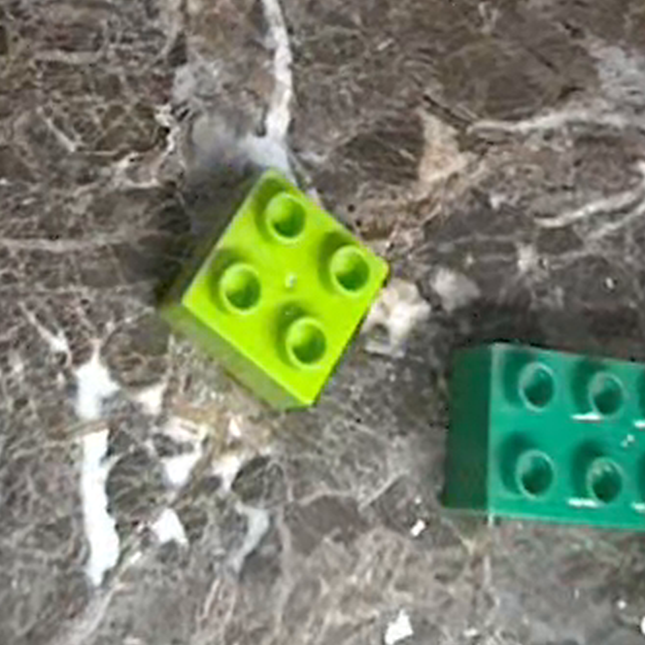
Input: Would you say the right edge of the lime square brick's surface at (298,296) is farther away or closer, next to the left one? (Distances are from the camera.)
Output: Farther away
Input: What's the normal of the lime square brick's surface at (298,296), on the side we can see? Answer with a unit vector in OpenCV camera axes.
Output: x=0.37, y=-0.08, z=-0.92
